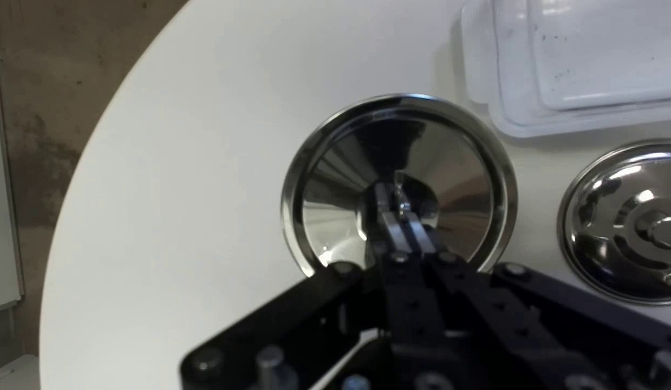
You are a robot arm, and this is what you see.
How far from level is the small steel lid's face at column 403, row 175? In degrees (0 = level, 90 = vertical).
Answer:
12°.
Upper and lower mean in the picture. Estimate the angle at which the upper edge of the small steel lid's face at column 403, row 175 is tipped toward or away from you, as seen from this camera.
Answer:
12° toward me.
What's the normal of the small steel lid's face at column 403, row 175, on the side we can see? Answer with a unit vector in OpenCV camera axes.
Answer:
(-0.11, 0.25, -0.96)
